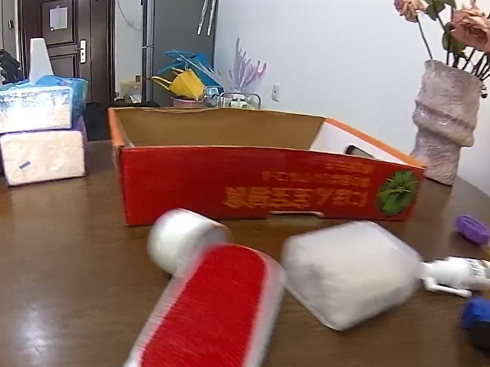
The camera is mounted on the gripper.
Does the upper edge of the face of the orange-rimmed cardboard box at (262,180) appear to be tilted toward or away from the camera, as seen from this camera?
Toward the camera.
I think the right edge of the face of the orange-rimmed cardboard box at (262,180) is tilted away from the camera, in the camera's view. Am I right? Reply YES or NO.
YES
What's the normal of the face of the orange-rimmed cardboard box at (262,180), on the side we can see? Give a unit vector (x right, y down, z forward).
(0.34, 0.41, -0.84)
